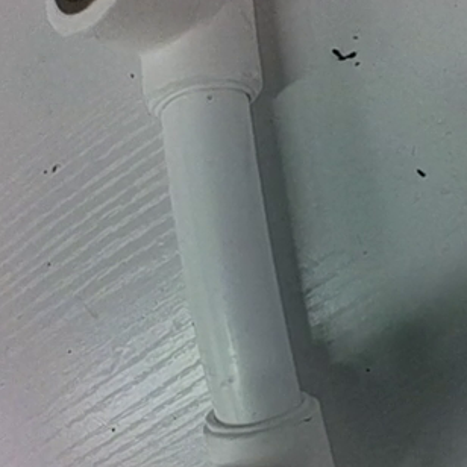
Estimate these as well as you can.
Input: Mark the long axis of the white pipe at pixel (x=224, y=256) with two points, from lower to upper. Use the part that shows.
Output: (x=263, y=420) and (x=197, y=89)
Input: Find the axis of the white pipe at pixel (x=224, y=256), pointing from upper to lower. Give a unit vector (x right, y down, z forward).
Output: x=0.20, y=0.98, z=-0.09
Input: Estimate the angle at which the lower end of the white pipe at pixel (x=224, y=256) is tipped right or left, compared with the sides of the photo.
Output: Right by 11°.
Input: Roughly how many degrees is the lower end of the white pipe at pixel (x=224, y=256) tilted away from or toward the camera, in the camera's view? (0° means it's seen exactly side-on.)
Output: Toward by 3°.
